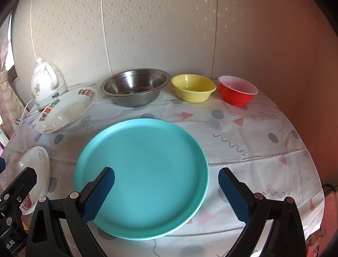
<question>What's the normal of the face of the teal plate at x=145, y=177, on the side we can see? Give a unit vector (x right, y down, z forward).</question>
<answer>[0.00, -0.72, -0.70]</answer>
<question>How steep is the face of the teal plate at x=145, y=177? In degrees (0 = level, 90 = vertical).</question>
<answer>0 degrees</answer>
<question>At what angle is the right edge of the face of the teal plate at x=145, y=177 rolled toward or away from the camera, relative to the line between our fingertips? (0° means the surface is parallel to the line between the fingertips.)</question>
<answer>1 degree toward</answer>
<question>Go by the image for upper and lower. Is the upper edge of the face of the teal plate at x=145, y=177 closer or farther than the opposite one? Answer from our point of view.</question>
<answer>Farther</answer>
